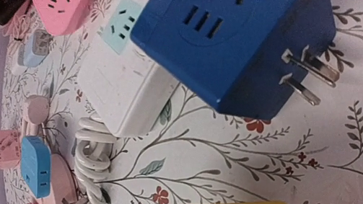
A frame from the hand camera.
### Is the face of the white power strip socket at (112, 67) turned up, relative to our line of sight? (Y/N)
Y

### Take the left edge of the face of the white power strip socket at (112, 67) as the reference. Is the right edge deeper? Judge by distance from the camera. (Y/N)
N

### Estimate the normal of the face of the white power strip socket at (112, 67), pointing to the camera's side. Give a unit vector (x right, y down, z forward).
(-0.62, -0.11, -0.78)

